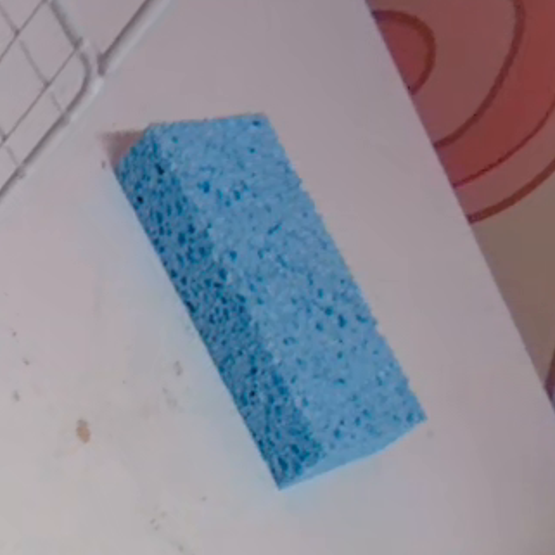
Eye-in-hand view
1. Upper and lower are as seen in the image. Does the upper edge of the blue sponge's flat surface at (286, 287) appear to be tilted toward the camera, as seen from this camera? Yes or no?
no
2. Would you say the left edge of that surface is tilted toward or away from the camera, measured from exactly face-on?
toward
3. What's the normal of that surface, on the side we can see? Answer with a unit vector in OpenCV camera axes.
x=0.73, y=-0.56, z=-0.38
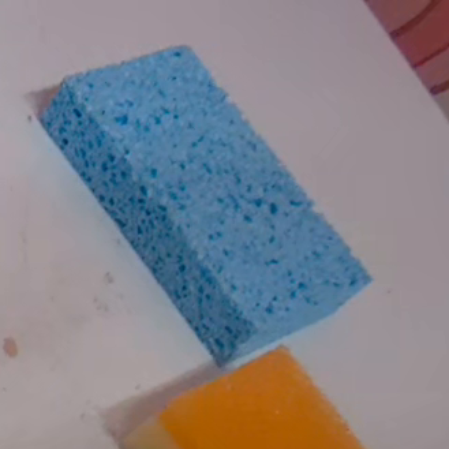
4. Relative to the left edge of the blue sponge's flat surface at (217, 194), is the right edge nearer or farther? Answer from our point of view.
farther
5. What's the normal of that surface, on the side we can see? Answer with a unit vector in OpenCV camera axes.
x=0.61, y=-0.65, z=-0.46
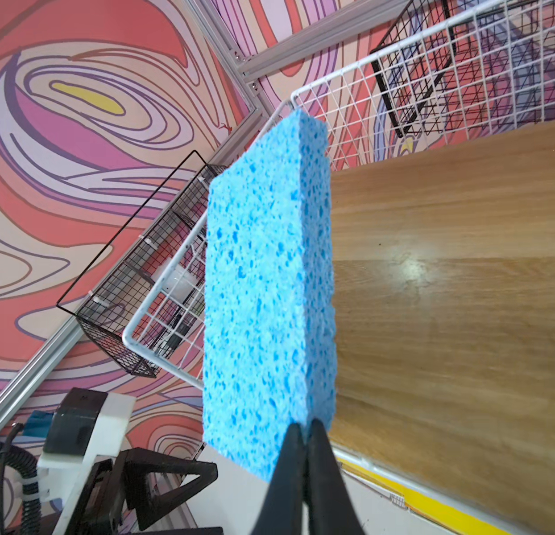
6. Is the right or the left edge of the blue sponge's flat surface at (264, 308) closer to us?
right
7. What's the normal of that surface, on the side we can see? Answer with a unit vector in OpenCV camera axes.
x=-0.77, y=-0.10, z=-0.63
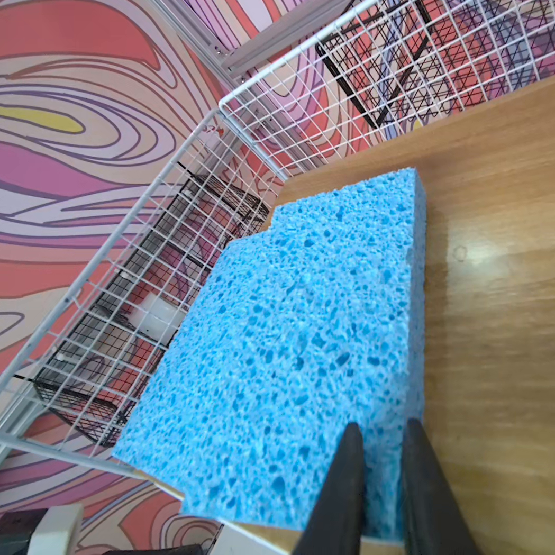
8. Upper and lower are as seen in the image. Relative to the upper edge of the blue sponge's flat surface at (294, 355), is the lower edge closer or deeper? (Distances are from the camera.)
closer
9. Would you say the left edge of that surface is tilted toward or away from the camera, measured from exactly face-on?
away
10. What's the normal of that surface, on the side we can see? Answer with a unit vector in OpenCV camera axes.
x=-0.67, y=-0.53, z=-0.52
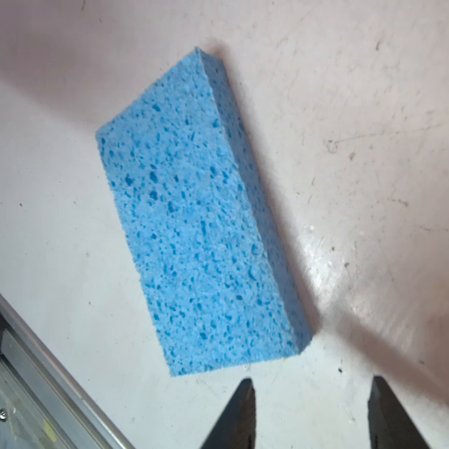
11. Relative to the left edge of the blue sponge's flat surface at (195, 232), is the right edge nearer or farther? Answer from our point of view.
nearer
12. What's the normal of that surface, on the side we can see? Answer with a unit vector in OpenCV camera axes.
x=-0.64, y=0.13, z=-0.76
